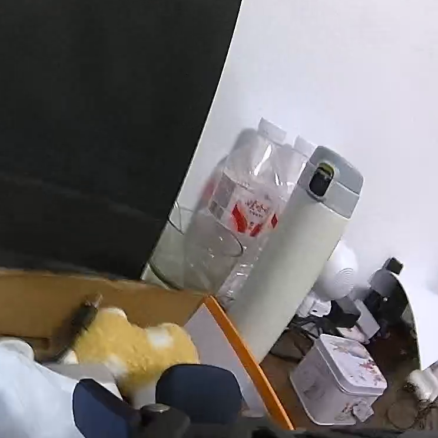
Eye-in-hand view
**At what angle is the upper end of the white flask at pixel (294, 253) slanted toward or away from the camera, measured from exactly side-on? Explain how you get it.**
Ends: upper (337, 153); lower (240, 348)
Axis, lower to upper (right, down, forward): x=0.40, y=-0.87, z=-0.30
Result: 17° toward the camera

